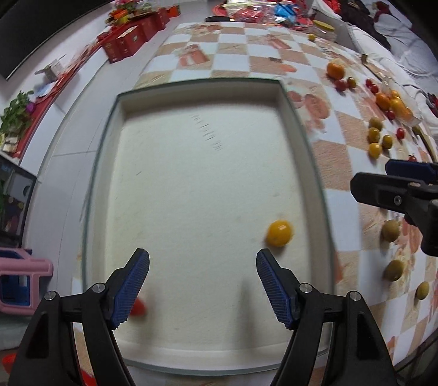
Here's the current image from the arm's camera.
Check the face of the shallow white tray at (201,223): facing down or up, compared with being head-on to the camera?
Up
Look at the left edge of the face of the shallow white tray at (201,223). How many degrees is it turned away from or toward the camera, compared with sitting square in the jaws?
Away by 6°
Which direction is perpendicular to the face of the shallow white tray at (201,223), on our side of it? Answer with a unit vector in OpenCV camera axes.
[-0.01, -0.35, -0.94]
